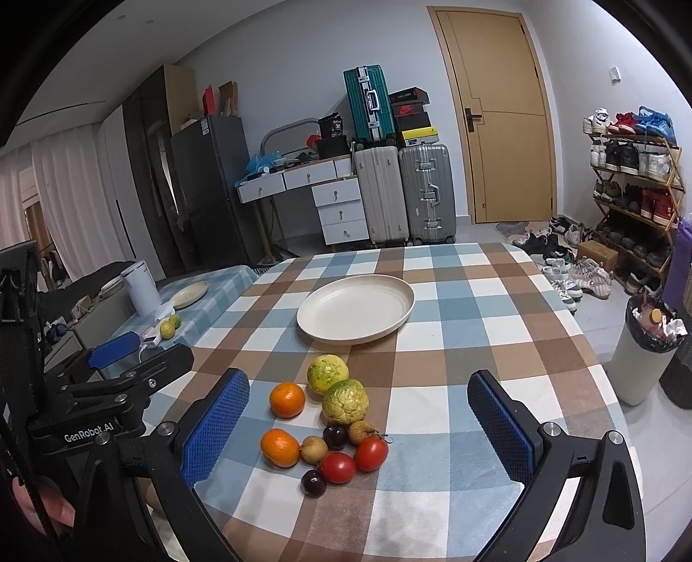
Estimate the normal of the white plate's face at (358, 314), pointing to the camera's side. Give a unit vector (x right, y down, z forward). [-0.20, -0.87, -0.45]
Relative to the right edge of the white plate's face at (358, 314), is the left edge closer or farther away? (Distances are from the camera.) Farther away
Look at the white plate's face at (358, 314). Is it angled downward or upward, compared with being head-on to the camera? Upward
